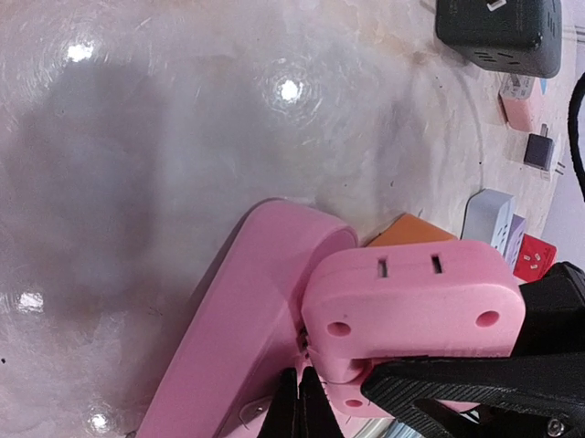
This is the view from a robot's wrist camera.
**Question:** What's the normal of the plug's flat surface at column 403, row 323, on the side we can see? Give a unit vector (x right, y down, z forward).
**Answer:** [-0.25, 0.53, -0.81]

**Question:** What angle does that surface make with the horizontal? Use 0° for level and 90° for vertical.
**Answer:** 50°

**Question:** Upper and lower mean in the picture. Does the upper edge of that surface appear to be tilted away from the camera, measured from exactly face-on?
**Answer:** no

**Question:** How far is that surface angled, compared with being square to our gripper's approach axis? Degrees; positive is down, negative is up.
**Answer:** 7

